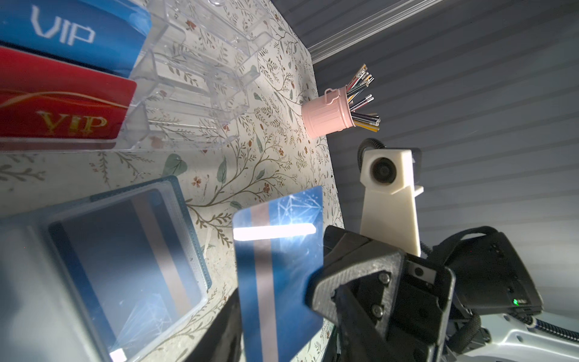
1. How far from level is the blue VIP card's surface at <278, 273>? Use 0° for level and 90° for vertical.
25 degrees
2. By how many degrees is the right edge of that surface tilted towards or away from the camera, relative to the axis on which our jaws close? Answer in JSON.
{"direction": "away", "degrees": 41}
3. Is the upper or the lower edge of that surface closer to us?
upper
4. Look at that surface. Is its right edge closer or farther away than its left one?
farther away
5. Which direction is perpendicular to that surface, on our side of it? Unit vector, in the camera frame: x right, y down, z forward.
x=0.67, y=0.09, z=-0.74
